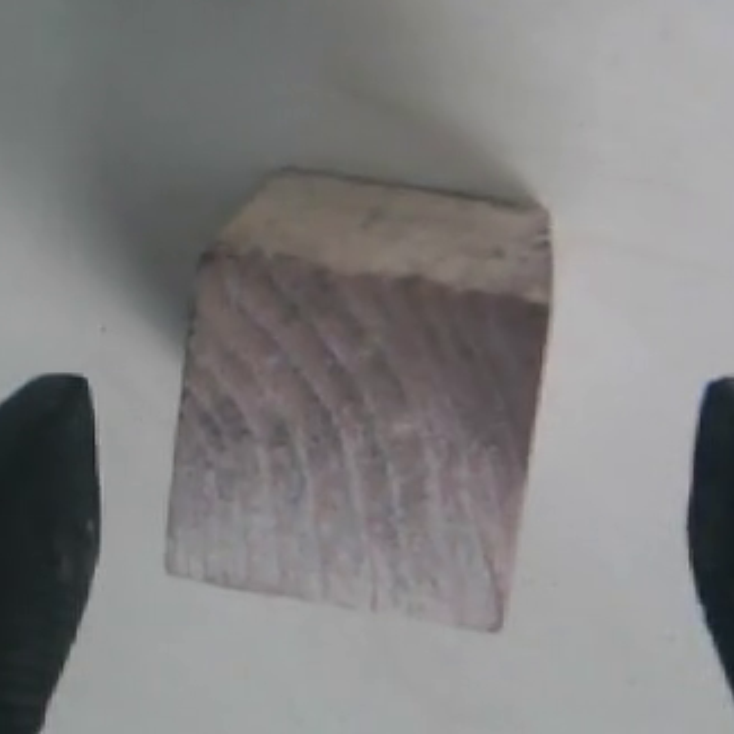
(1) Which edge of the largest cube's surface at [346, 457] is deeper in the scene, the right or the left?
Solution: the left edge
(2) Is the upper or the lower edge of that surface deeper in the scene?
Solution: the lower edge
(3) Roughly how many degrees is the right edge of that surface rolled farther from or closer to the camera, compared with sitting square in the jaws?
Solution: closer to the camera by 8 degrees
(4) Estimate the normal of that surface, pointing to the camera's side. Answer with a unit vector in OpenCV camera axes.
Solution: [-0.14, 0.34, -0.93]
